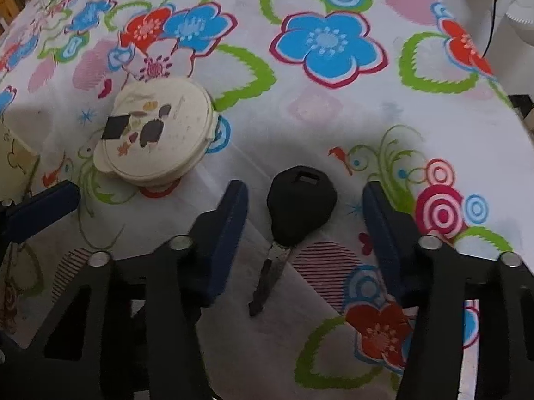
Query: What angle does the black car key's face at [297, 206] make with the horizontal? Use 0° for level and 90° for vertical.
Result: 2 degrees.
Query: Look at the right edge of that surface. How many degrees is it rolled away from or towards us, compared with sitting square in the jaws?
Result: 3 degrees towards us.
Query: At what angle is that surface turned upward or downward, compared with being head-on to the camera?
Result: 19 degrees upward.
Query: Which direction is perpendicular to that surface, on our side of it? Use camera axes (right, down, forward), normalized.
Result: x=-0.16, y=-0.34, z=-0.92
